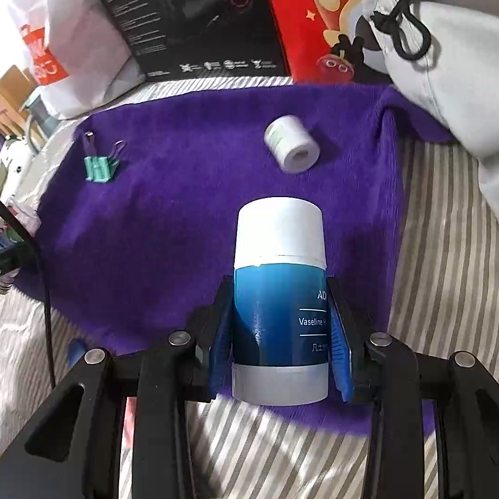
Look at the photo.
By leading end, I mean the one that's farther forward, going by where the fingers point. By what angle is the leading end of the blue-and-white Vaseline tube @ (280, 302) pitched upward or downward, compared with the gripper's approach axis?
54 degrees upward

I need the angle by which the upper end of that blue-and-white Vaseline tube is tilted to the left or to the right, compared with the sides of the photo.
2 degrees to the left

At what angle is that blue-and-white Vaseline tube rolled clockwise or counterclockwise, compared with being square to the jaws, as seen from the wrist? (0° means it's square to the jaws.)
2 degrees counterclockwise

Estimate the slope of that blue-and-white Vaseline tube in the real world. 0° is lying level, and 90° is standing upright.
7 degrees

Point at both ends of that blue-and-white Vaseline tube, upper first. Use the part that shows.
(277, 197) and (283, 405)

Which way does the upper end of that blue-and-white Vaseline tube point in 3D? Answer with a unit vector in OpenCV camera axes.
x=0.01, y=-0.97, z=0.24

